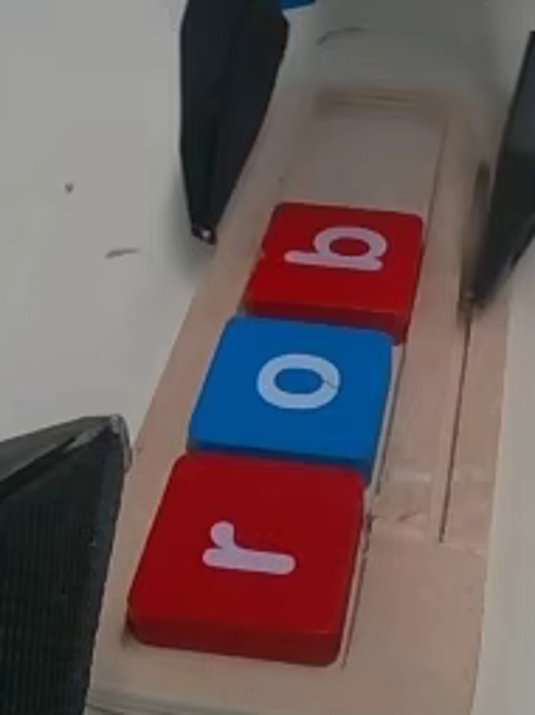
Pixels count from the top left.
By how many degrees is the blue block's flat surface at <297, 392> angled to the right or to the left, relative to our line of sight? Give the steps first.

Normal (right, down, forward): [-0.04, -0.72, -0.70]
Result: left by 1°

